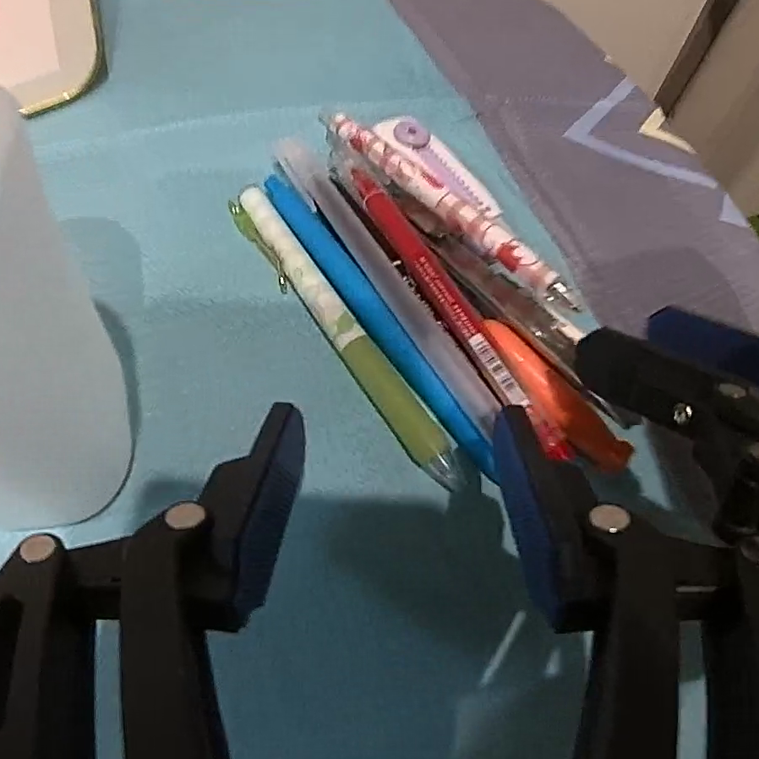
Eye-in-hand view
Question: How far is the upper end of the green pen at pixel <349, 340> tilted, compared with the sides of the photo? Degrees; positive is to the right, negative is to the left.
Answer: -37

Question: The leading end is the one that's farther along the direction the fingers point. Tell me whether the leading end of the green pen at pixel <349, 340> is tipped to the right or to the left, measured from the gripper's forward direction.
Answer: Left

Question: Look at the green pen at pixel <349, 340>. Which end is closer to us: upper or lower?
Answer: Lower

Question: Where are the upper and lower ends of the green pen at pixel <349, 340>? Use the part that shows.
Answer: <242, 191> and <461, 485>

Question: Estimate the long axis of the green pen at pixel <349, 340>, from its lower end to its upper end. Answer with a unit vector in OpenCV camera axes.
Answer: [-0.58, -0.77, 0.26]

